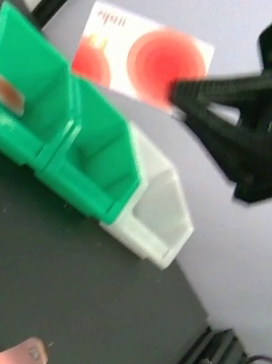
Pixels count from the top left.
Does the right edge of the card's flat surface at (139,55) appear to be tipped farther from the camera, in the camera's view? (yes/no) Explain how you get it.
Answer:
Normal (right, down, forward): [0.34, -0.17, -0.93]
Result: Yes.
